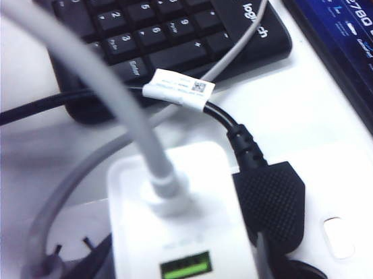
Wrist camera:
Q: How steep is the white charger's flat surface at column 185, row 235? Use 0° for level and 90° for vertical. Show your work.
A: Normal (right, down, forward): (-0.04, -0.33, -0.94)
Up: (-0.03, -0.32, -0.95)
Result: 1°
